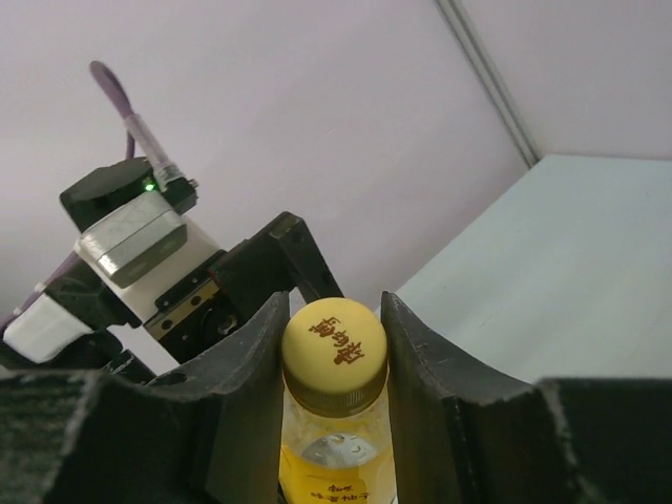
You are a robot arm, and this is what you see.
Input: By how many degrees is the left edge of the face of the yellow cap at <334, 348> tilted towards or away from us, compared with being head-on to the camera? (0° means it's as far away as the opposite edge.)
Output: 3° away from us.
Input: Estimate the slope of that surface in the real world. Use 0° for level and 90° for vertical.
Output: 43°.
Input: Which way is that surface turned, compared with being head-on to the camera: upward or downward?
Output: Upward.
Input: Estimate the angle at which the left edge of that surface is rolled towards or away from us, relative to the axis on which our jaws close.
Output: 1° away from us.
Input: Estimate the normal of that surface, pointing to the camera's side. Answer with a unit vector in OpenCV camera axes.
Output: (-0.05, -0.58, -0.82)
